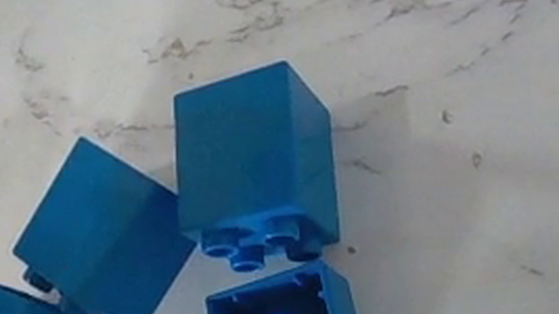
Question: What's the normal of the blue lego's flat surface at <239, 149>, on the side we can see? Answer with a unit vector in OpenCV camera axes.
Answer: [-0.37, -0.37, -0.85]

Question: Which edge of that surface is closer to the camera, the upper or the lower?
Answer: lower

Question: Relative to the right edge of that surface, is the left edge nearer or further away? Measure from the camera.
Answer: further away

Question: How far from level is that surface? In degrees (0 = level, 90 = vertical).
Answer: 1°

